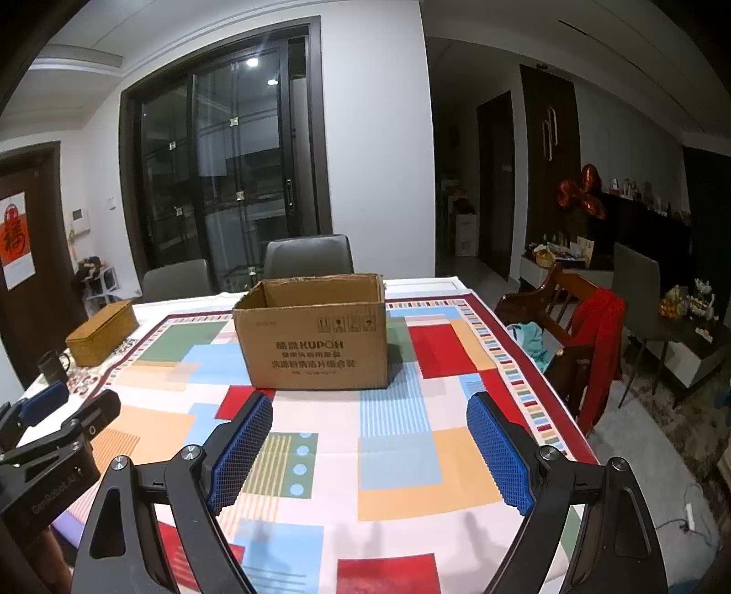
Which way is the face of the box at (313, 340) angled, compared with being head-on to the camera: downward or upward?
downward

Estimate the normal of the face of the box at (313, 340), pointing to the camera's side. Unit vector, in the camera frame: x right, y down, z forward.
x=-0.02, y=0.37, z=-0.93

